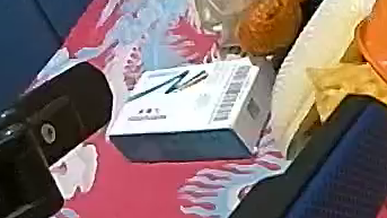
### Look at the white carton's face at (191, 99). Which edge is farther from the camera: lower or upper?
upper

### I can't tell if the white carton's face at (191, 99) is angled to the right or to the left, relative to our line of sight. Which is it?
left

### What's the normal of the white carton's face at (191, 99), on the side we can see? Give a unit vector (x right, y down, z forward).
[-0.52, -0.70, -0.50]

